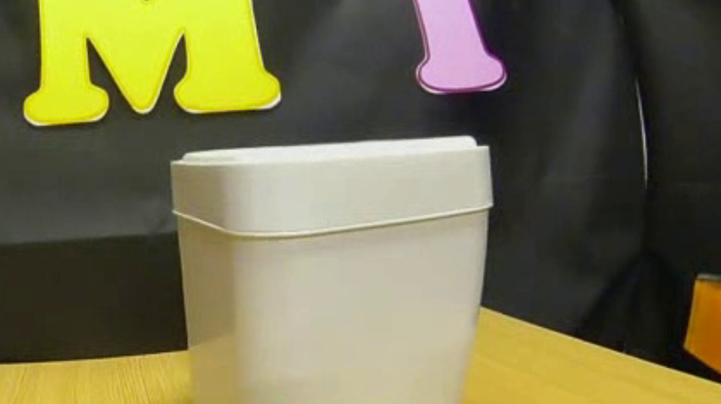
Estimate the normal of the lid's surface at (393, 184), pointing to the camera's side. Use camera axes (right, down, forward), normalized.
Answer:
x=0.49, y=0.09, z=-0.87
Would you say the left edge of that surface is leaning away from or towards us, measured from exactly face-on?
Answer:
Towards.
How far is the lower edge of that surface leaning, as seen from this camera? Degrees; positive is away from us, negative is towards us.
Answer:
4
